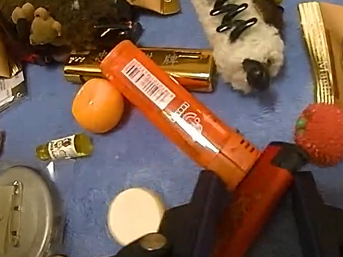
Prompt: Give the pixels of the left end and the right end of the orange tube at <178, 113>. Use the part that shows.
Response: <111, 50> and <247, 173>

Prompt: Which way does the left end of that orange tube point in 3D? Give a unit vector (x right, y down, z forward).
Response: (-0.70, -0.65, 0.30)

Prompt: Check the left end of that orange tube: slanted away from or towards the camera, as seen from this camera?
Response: Away from the camera.

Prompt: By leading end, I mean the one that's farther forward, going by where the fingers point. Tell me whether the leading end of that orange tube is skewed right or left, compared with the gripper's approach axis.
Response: Left.

